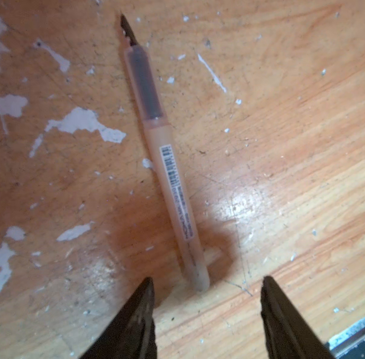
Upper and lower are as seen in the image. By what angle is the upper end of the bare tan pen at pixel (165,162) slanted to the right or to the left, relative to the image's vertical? 15° to the left
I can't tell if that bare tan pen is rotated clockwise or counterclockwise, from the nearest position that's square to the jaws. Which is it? Counterclockwise
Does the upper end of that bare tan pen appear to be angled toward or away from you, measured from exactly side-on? Toward me
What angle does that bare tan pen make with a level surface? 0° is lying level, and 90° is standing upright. 3°
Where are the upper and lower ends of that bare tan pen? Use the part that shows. (125,14) and (201,291)
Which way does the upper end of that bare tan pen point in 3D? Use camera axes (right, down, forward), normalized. x=-0.26, y=-0.94, z=-0.24
